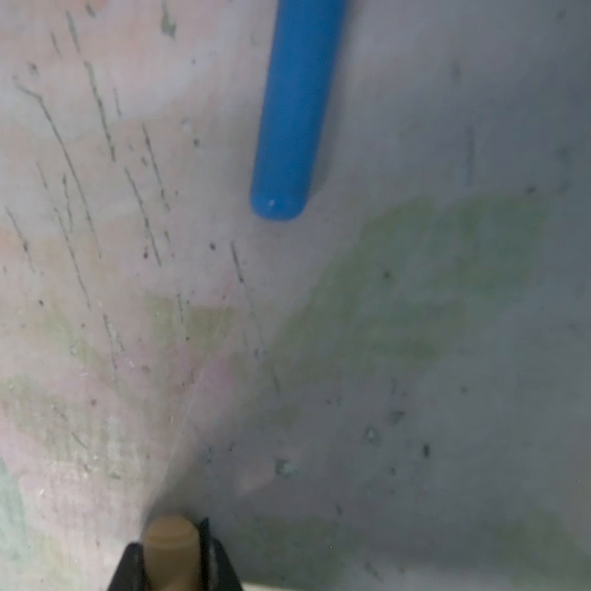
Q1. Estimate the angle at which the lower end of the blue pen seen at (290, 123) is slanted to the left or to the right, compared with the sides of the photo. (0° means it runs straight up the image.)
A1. to the left by 11 deg

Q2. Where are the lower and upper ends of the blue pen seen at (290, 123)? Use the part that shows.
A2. (271, 219) and (314, 0)

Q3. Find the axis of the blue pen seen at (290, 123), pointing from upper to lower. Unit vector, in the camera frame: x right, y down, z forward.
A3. [-0.20, 0.97, 0.16]

